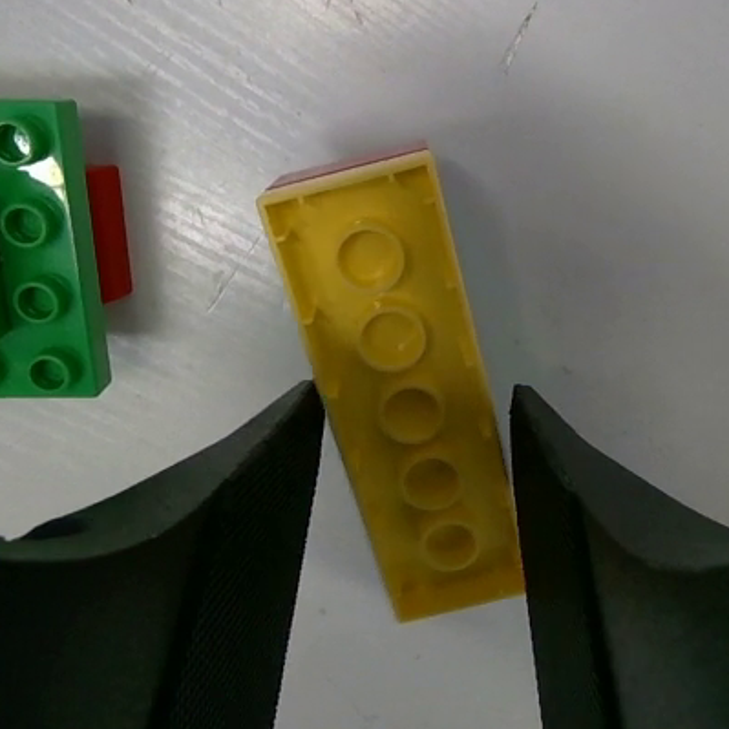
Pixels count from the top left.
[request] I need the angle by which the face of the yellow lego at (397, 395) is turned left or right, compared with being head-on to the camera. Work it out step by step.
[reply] Normal (right, down, forward): [-0.05, 0.37, -0.93]
Result: 1° left
